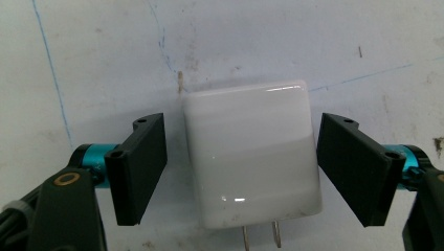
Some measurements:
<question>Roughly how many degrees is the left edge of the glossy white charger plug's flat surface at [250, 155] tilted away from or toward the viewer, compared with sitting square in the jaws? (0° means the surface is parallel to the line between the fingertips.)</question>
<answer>1° toward the viewer</answer>
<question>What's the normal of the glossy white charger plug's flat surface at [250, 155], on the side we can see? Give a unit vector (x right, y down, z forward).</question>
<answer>[0.01, -0.03, -1.00]</answer>
